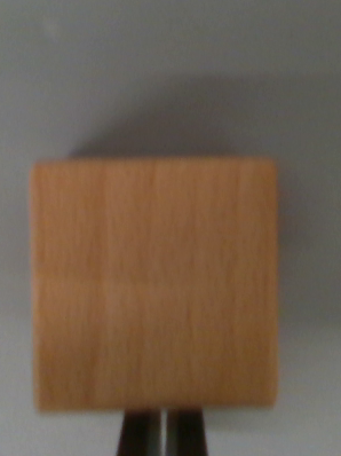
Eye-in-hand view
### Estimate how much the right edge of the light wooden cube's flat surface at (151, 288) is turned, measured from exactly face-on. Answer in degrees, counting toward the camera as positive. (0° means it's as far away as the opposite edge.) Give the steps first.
Normal (right, down, forward): (0.02, 0.12, -0.99)
Result: 0

